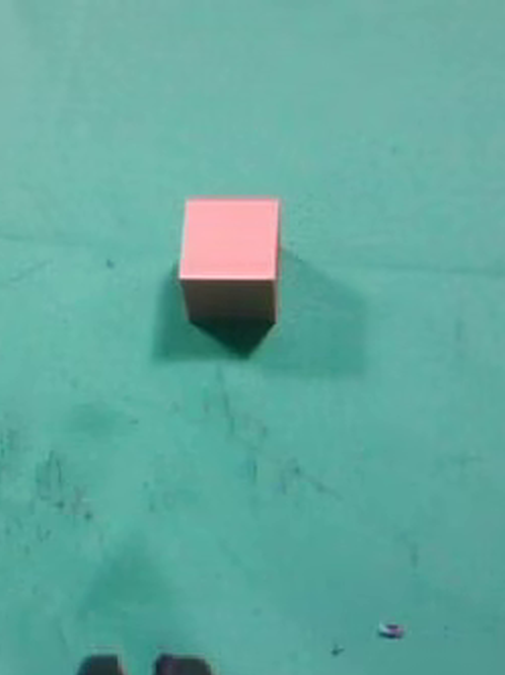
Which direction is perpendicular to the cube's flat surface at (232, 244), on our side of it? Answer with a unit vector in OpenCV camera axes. [-0.08, -0.45, -0.89]
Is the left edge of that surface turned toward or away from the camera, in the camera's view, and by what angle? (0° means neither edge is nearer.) 7° away from the camera.
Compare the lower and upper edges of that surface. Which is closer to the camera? The lower edge.
